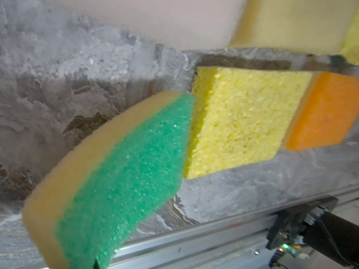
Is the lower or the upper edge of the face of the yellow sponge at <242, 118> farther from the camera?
Lower
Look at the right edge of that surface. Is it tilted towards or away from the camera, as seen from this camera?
Away
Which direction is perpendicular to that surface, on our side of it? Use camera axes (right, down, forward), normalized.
(0.71, 0.35, -0.61)
